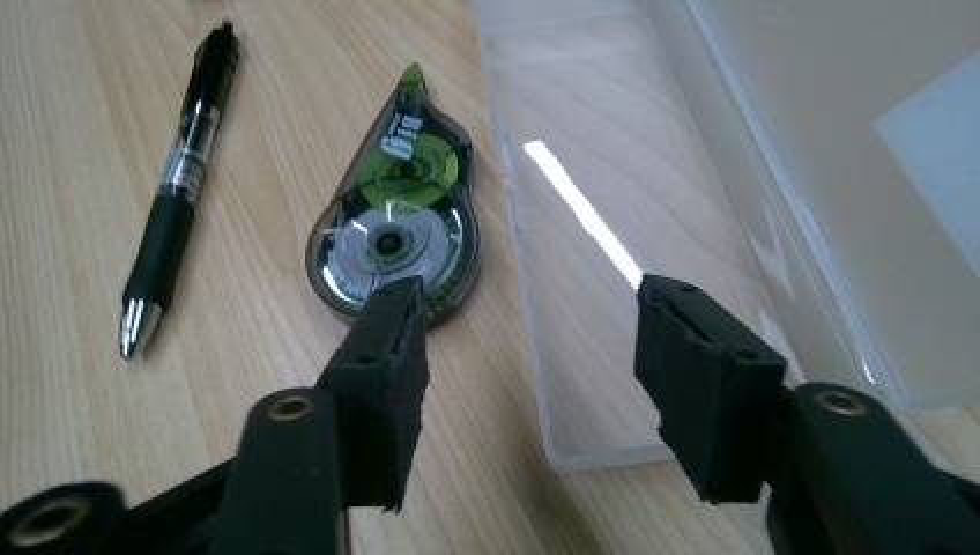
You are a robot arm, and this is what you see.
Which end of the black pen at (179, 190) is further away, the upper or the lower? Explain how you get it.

Ends: lower (133, 358); upper (227, 21)
Axis, upper to lower (right, down, forward): (0.07, 0.88, -0.47)
Result: Upper.

